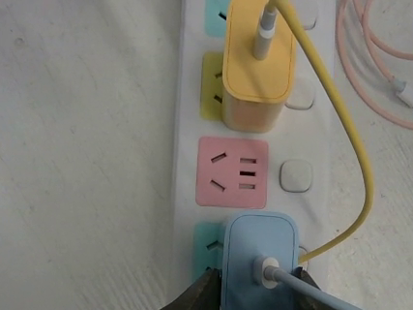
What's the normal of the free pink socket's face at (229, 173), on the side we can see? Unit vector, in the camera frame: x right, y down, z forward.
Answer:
(-0.01, -0.23, -0.97)
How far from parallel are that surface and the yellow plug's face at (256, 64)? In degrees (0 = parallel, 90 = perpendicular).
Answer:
2°
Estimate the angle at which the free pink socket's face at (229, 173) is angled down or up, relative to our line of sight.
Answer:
10° up
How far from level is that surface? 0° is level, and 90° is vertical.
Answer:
1°
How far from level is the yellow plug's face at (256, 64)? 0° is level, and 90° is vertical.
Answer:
3°
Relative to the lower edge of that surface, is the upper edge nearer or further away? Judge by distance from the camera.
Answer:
further away
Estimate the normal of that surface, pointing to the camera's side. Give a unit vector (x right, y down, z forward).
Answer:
(-0.02, -0.19, -0.98)
